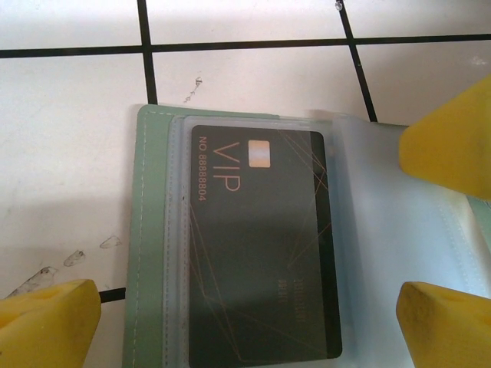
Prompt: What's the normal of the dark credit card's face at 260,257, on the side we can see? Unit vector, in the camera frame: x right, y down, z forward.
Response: [0.17, -0.26, -0.95]

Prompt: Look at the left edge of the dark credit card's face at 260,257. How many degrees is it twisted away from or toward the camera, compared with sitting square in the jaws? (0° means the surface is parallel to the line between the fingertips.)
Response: 10 degrees toward

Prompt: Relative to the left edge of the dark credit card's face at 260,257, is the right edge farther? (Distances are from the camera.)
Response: yes

